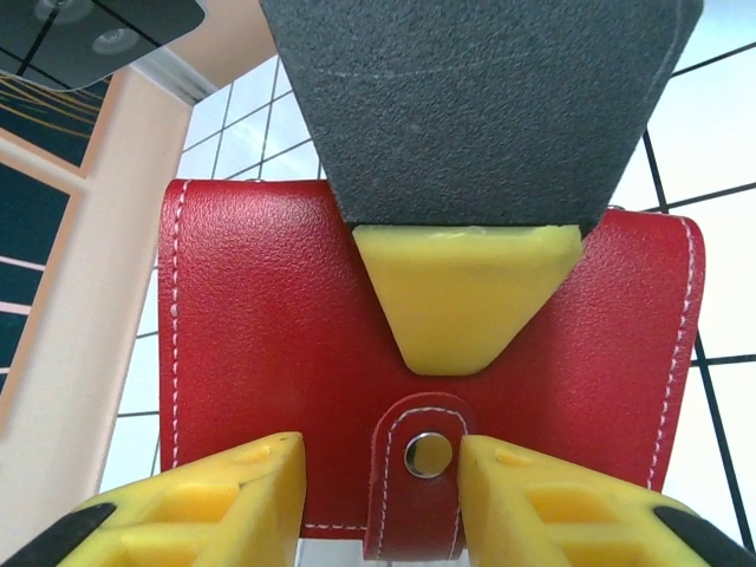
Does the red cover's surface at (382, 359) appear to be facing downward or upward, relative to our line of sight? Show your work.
Normal (right, down, forward): x=0.02, y=0.15, z=-0.99
Result: Downward.
